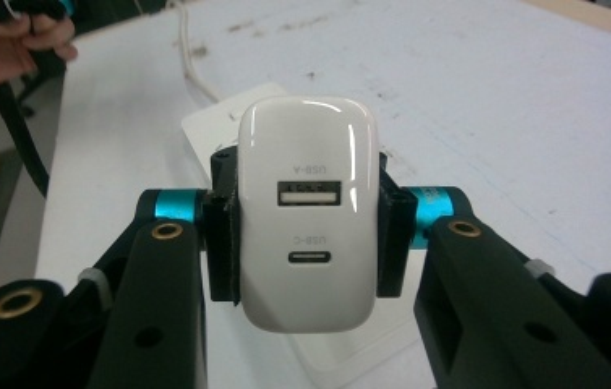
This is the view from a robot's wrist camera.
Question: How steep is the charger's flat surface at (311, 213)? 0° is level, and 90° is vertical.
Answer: 46°

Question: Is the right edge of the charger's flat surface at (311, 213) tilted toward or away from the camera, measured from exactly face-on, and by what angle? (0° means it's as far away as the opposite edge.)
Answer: 6° away from the camera

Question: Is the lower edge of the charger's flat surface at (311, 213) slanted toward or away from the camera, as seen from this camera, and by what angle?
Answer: 6° away from the camera

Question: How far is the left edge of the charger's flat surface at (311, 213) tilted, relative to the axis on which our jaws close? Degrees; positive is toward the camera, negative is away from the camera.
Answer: -2

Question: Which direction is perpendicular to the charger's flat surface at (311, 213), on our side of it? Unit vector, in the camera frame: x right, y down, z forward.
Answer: [0.08, 0.06, -0.99]

